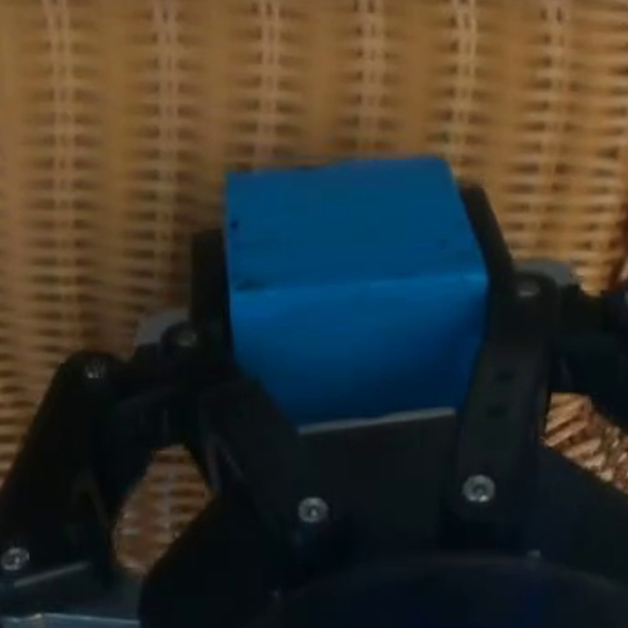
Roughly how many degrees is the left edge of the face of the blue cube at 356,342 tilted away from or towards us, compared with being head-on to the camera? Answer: 6 degrees towards
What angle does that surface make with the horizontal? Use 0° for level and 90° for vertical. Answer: 6 degrees
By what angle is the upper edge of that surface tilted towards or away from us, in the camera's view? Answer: 35 degrees towards
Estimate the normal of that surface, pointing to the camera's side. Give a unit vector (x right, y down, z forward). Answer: (0.06, 0.56, -0.83)
